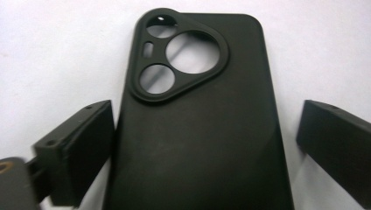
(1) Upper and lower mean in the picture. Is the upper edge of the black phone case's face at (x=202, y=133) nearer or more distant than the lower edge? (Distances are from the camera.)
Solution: More distant
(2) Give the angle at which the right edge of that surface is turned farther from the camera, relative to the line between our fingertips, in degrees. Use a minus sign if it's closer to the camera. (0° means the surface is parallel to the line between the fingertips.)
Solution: 0
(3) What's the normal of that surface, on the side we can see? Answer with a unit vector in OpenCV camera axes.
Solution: [0.01, -0.39, -0.92]
